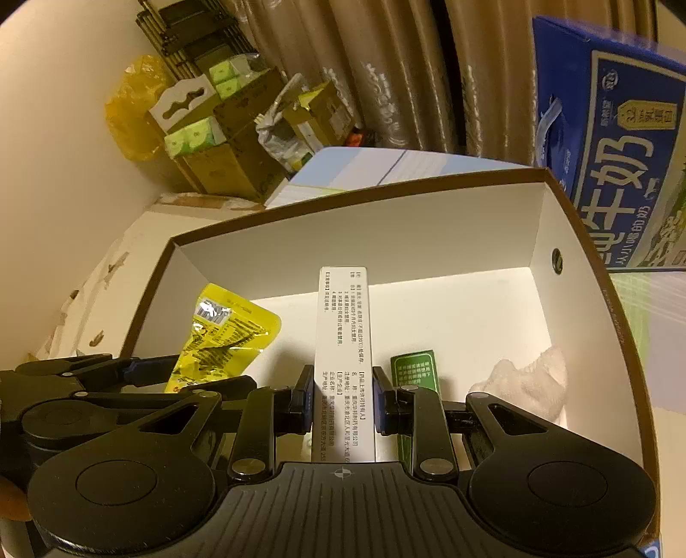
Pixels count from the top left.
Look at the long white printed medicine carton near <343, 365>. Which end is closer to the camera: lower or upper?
Lower

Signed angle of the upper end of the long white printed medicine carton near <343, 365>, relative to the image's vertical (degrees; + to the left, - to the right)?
-2

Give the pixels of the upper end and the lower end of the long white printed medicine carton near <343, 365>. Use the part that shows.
<346, 266> and <340, 463>

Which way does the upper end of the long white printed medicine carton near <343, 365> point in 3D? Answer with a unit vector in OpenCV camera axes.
[0.03, -0.81, 0.59]

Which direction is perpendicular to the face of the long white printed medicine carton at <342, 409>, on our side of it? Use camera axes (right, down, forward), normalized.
[-0.03, -0.57, -0.82]

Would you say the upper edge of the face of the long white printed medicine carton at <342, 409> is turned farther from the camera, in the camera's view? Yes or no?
Yes

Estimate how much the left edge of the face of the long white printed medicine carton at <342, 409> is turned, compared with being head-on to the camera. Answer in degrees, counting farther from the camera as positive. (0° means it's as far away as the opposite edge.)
2

